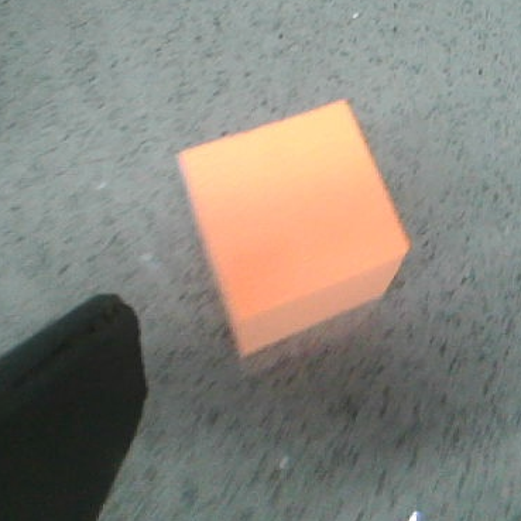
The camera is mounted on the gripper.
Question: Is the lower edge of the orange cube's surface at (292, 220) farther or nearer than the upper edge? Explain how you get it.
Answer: Normal (right, down, forward): x=-0.01, y=-0.26, z=-0.97
Result: nearer

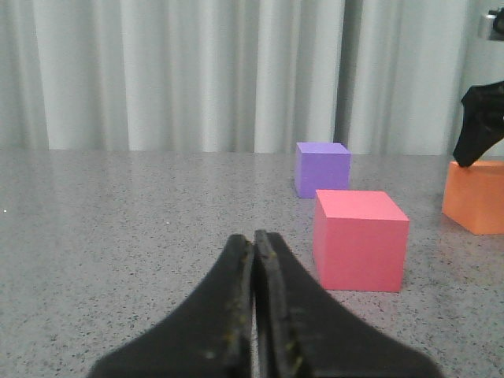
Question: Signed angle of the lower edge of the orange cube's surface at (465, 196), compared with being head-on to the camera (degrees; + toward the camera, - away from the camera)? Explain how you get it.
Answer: Normal (right, down, forward): x=-0.99, y=0.03, z=-0.12
Result: -5

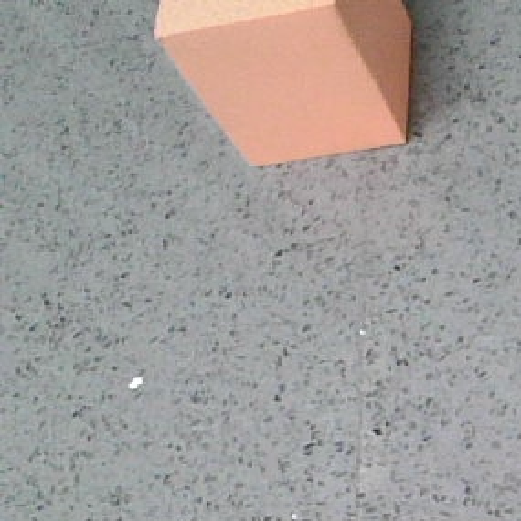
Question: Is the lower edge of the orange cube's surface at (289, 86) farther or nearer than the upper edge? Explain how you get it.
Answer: Normal (right, down, forward): x=-0.12, y=0.82, z=-0.56
Result: farther

